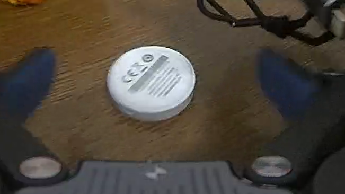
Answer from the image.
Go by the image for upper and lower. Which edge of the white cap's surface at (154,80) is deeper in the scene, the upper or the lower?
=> the upper edge
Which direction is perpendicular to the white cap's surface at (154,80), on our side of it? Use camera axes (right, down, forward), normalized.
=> (0.02, -0.55, -0.83)
